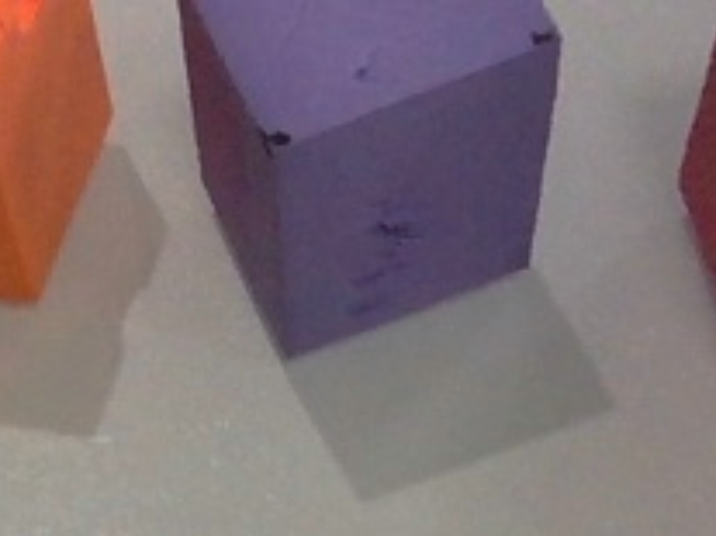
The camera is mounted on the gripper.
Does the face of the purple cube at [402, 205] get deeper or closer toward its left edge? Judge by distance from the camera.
Closer.
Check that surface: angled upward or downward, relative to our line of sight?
Down.
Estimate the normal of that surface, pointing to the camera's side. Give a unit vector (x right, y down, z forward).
[0.38, 0.69, -0.62]
